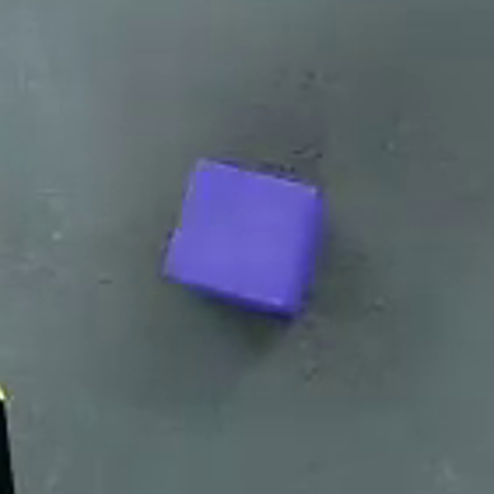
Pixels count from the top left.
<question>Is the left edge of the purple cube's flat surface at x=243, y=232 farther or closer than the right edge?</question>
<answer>Farther</answer>
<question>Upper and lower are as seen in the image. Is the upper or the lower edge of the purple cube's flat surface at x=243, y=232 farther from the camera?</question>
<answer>Upper</answer>
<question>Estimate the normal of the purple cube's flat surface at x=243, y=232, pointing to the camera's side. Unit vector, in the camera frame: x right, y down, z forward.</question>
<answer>[-0.13, -0.20, -0.97]</answer>
